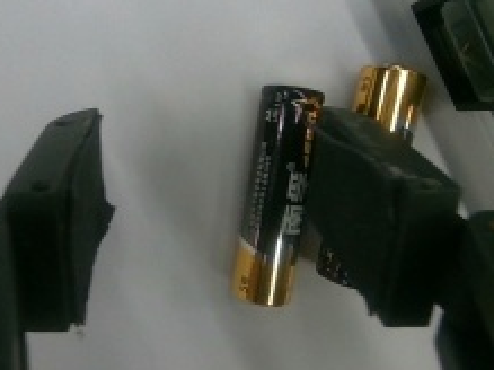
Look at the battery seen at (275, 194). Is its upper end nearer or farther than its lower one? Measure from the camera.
nearer
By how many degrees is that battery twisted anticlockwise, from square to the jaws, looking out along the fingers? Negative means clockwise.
-7
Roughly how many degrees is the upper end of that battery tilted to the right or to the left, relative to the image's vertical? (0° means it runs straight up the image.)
9° to the right
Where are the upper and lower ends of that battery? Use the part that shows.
(293, 87) and (257, 303)
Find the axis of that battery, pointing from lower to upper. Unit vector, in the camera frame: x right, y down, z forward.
(0.15, -0.97, -0.18)
